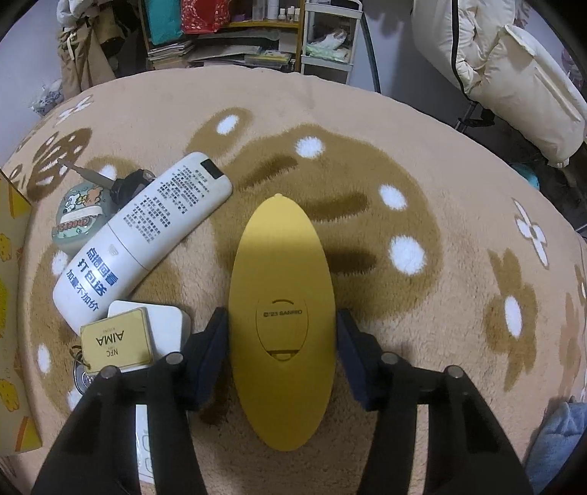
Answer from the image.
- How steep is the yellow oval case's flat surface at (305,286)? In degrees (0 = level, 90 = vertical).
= 3 deg.
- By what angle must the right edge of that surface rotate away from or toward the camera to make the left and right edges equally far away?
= Turn it toward the camera by 7 deg.
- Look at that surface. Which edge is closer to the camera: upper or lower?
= The lower edge.
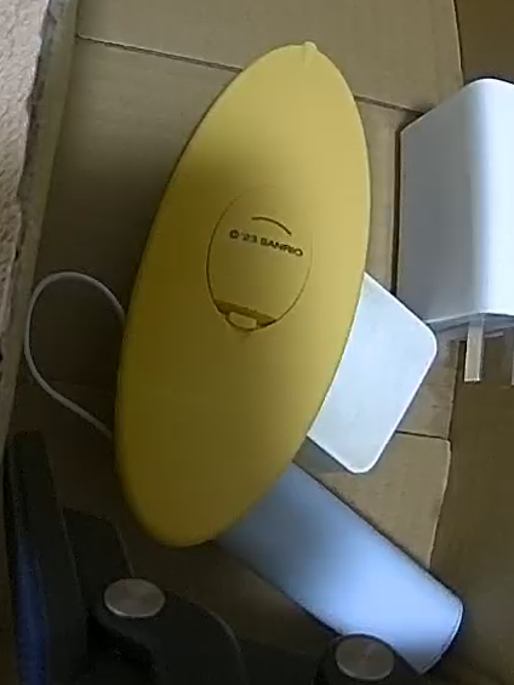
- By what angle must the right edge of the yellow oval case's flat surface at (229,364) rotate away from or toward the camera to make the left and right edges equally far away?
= Turn it toward the camera by 2 deg.
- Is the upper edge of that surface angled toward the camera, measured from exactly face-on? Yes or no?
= No.
